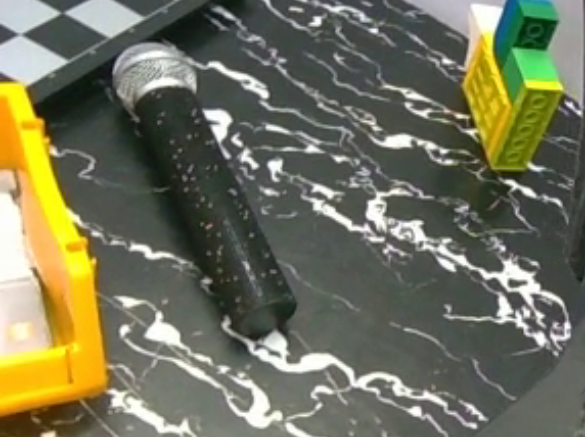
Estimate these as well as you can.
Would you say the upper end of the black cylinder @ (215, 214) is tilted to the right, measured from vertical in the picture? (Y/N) N
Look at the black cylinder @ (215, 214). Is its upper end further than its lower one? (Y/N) Y
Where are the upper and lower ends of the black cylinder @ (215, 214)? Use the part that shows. (159, 87) and (268, 333)
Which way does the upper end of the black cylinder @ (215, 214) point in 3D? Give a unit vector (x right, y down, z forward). [-0.35, -0.78, 0.52]
